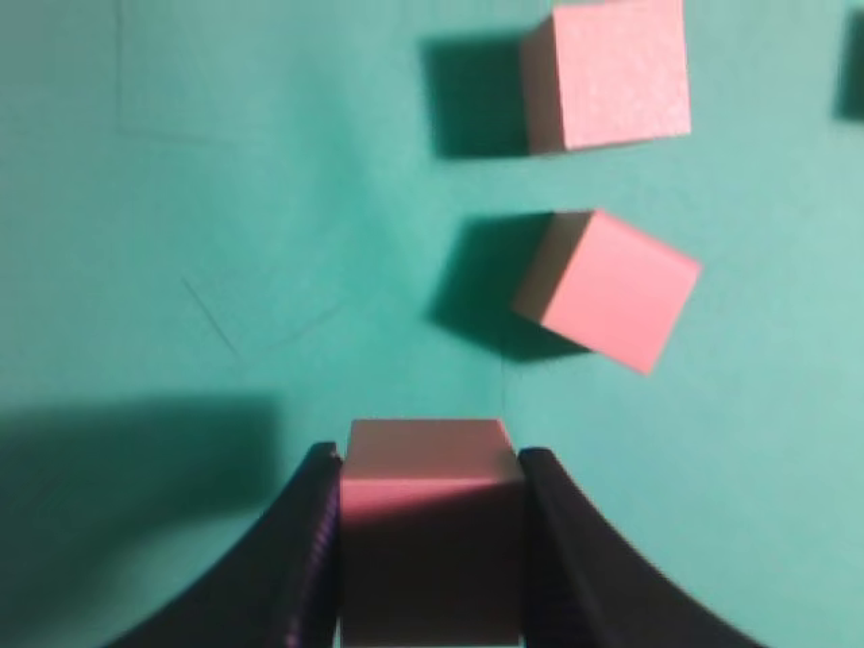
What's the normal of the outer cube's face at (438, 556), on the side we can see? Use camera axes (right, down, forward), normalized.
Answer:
x=0.07, y=0.05, z=-1.00
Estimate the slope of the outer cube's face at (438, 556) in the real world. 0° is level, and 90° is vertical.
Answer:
7 degrees
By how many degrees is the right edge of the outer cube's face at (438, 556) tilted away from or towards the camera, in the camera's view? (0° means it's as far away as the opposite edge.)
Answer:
away from the camera by 5 degrees
